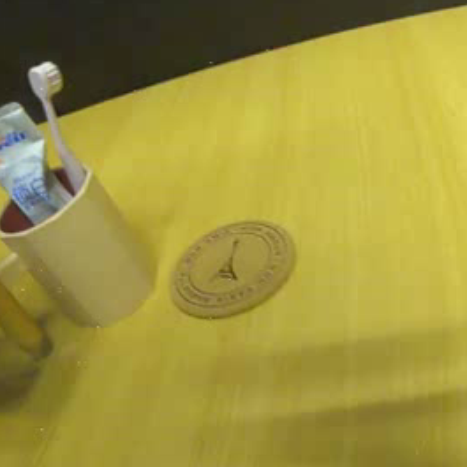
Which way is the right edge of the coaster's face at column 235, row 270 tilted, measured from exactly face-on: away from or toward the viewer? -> Toward
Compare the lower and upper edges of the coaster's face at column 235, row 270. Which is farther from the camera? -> Upper
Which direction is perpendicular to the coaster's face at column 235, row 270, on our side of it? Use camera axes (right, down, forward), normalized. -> x=-0.38, y=-0.70, z=-0.60
